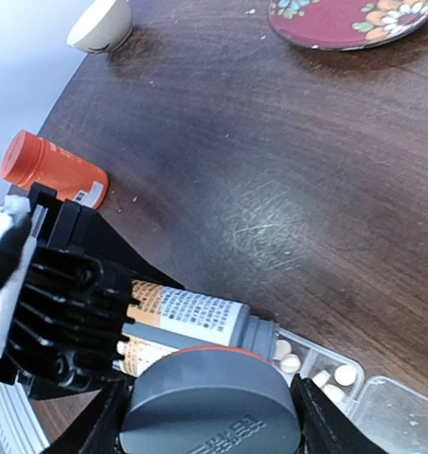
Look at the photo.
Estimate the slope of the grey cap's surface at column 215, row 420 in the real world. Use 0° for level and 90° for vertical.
44 degrees

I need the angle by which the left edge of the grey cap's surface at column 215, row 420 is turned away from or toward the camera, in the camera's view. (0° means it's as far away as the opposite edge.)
2 degrees toward

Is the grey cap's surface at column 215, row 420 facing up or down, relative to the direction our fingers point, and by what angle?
14 degrees up

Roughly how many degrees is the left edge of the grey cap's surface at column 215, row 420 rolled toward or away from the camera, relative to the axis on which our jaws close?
0 degrees

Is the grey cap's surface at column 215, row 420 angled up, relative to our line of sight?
no

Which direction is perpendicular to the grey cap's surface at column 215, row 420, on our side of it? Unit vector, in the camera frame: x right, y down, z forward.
(0.02, 0.18, -0.98)

